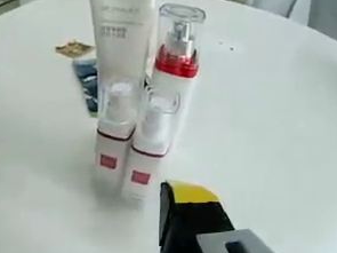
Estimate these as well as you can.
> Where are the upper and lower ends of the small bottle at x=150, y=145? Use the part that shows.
x=165, y=89 and x=130, y=198
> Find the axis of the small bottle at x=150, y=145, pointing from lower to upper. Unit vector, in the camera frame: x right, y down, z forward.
x=0.25, y=-0.79, z=-0.56
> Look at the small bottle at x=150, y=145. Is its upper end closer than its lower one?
yes
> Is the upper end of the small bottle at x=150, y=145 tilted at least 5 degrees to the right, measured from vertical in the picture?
yes
